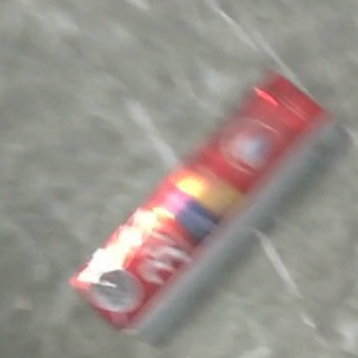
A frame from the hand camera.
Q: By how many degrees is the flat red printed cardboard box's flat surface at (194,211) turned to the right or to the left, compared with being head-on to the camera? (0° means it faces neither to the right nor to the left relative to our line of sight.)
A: Left by 25°.
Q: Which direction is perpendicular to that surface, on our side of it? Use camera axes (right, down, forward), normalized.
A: (-0.41, -0.34, -0.84)
